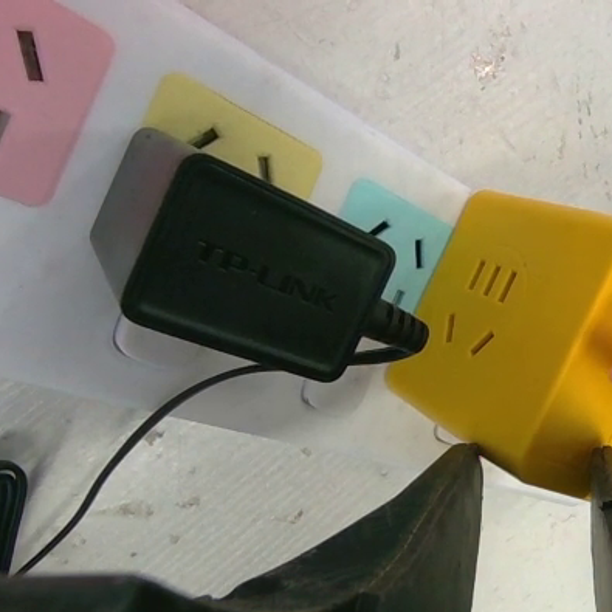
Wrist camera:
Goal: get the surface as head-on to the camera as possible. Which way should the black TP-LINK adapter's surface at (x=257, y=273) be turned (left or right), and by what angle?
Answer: Turn it 11° left.
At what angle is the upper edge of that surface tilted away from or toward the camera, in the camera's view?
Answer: 11° toward.
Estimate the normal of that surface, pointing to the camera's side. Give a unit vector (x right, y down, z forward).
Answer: x=0.24, y=0.23, z=-0.94
